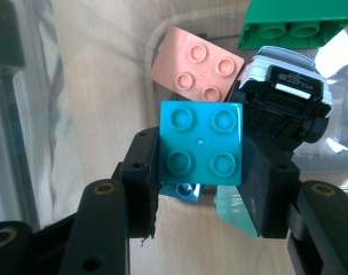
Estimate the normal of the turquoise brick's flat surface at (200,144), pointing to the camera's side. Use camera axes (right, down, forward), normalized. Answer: [-0.09, -0.02, -1.00]
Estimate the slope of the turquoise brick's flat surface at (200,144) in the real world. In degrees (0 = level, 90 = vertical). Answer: 12 deg
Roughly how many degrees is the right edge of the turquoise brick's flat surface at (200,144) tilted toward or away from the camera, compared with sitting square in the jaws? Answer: Toward the camera by 6 deg
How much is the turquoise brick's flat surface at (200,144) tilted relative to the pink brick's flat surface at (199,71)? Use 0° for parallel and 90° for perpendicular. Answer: 13 deg
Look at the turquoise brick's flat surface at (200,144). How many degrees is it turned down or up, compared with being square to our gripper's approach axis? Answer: Up by 19 deg
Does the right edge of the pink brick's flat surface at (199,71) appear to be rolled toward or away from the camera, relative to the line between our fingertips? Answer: Toward the camera
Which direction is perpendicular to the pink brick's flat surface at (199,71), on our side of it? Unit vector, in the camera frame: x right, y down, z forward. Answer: [-0.20, 0.18, -0.96]
